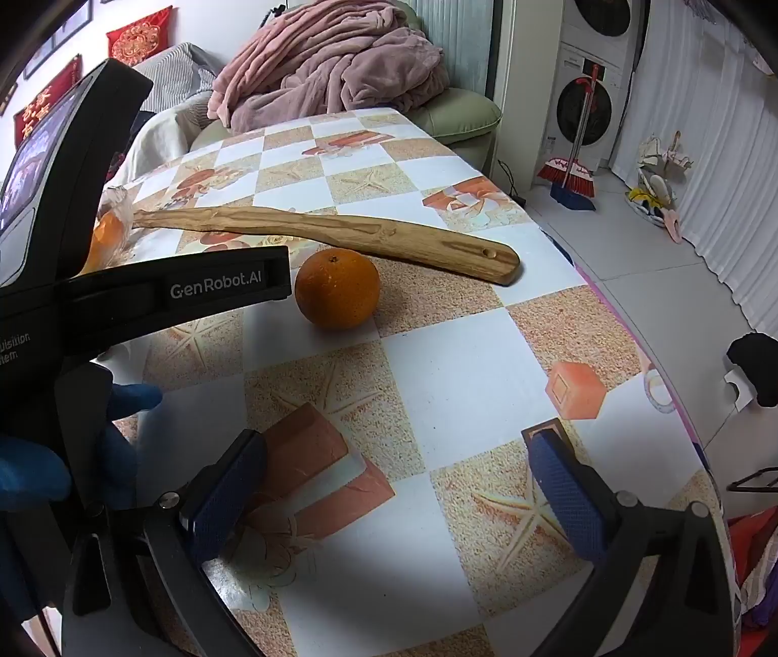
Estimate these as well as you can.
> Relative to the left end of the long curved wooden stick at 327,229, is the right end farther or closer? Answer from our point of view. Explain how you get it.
Ends: right 518,269; left 134,218
Axis, left to right (right, down, forward): [0.94, 0.25, -0.23]
Result: closer
